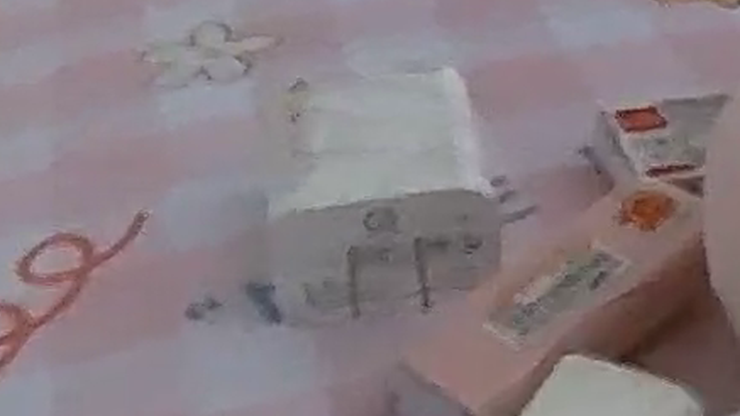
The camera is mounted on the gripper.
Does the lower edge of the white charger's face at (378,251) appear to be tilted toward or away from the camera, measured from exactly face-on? away from the camera
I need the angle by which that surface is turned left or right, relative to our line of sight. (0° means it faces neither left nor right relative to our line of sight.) 0 deg
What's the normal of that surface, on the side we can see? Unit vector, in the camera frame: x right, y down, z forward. [-0.01, 0.42, -0.91]
